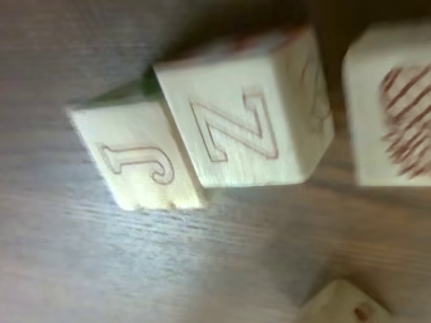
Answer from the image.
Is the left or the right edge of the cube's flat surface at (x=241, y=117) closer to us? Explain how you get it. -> Normal (right, down, forward): (-0.45, 0.44, -0.78)
Result: Right.
